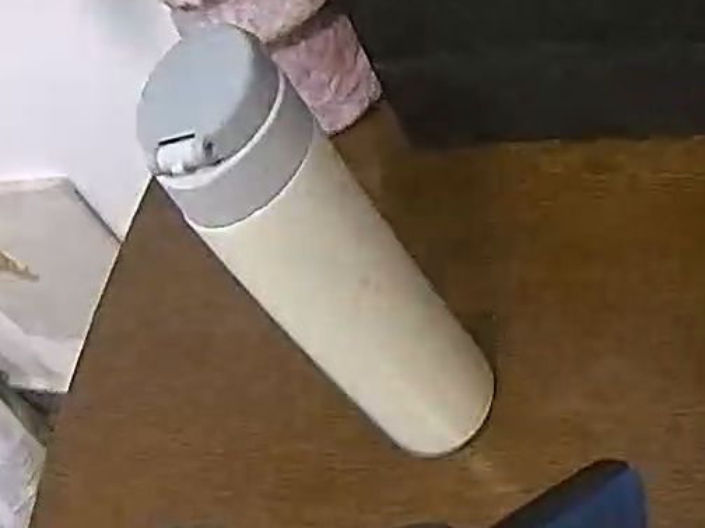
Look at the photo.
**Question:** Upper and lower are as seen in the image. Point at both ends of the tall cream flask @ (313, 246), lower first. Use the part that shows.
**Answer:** (467, 438) and (176, 42)

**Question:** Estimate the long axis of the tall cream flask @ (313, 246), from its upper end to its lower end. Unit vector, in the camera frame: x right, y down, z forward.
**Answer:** [0.46, 0.59, 0.67]

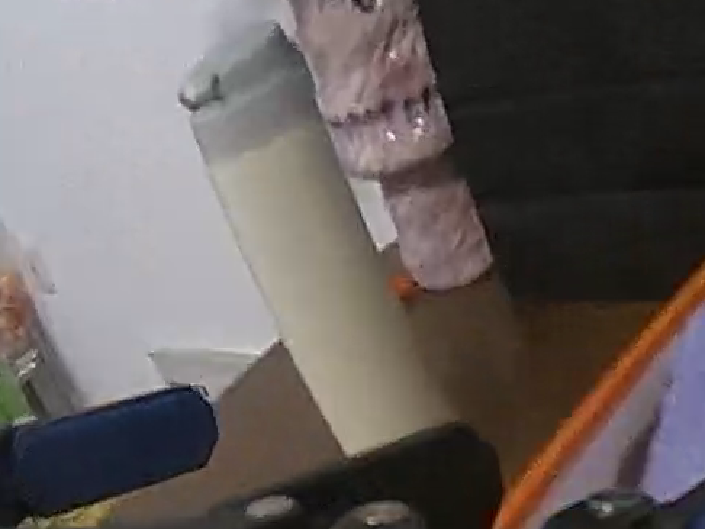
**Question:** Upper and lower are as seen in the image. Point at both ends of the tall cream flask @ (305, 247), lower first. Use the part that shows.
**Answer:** (398, 449) and (232, 37)

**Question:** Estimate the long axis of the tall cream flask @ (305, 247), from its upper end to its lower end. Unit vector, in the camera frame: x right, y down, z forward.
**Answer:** [0.39, 0.87, 0.31]

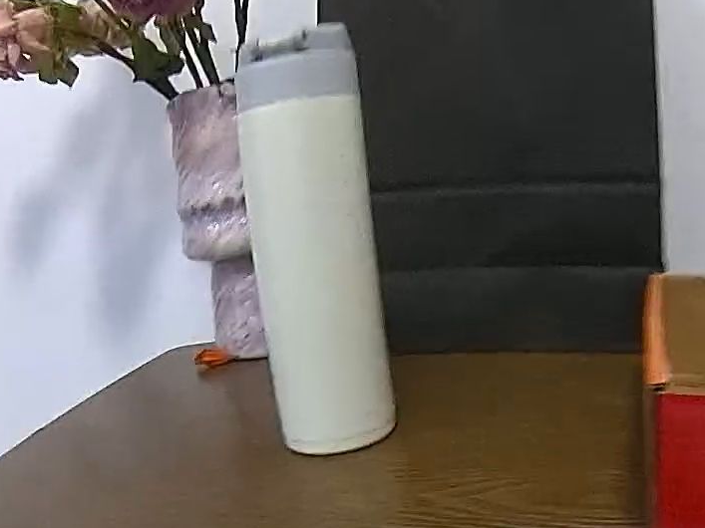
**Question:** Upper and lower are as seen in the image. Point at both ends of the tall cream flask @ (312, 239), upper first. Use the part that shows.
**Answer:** (296, 28) and (339, 452)

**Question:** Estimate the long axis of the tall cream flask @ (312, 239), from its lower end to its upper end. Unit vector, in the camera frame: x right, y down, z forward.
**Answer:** [-0.11, -0.97, -0.20]

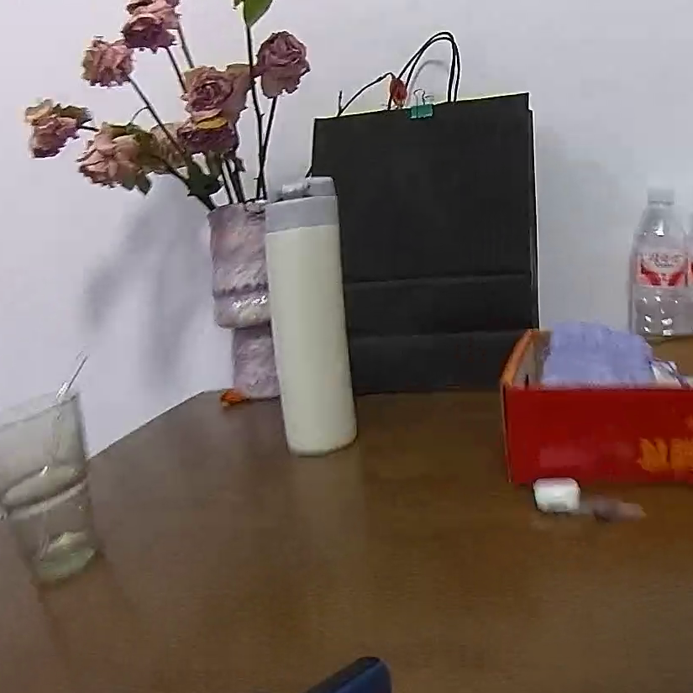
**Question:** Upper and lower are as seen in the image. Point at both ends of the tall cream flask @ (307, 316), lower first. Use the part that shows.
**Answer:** (322, 453) and (301, 178)

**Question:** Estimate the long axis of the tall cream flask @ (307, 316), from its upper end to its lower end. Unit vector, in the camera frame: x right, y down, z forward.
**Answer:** [0.10, 0.98, 0.16]

